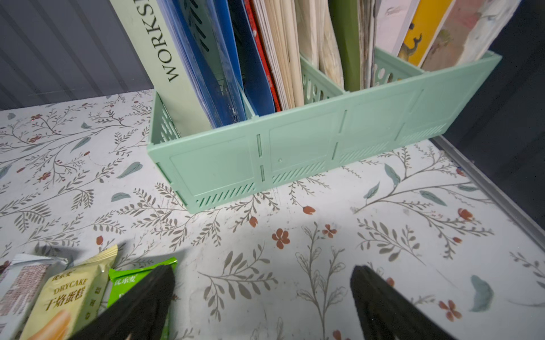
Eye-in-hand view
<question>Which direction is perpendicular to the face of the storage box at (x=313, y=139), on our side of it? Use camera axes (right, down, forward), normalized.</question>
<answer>x=0.32, y=0.72, z=-0.62</answer>
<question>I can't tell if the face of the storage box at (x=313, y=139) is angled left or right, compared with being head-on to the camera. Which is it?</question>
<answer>right</answer>
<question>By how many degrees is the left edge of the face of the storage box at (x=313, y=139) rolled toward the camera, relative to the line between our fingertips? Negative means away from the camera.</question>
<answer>17</answer>
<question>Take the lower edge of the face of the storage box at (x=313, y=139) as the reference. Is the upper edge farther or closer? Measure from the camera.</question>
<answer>closer</answer>
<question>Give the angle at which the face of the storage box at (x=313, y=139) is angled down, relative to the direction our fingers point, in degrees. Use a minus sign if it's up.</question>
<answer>21</answer>
